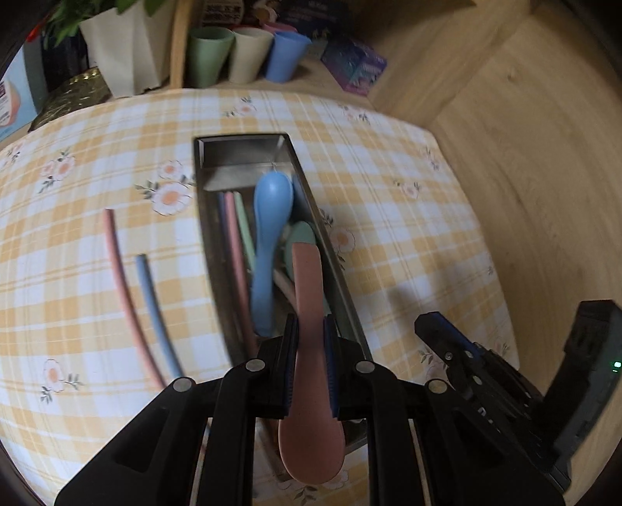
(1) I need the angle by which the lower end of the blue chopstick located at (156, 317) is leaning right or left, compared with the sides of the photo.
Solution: 18° right
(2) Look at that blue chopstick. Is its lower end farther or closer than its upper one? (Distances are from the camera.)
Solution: closer
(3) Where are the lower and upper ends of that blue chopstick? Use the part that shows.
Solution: (180, 377) and (139, 254)
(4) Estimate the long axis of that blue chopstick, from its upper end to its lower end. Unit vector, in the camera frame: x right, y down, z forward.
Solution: x=0.43, y=0.88, z=-0.21
